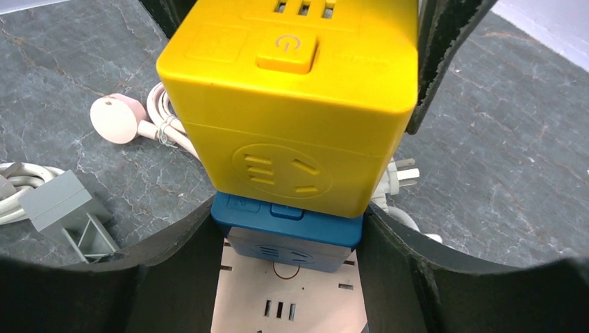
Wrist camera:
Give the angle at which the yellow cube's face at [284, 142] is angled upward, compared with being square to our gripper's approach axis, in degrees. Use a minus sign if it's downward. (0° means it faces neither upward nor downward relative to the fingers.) -7
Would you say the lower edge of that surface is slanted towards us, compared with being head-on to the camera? No.
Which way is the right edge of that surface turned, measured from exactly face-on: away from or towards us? Towards us.
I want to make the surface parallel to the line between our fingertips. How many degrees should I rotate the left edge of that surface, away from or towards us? Turn it towards us by 11 deg.
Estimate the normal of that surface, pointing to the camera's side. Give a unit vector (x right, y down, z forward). x=-0.19, y=0.83, z=-0.53
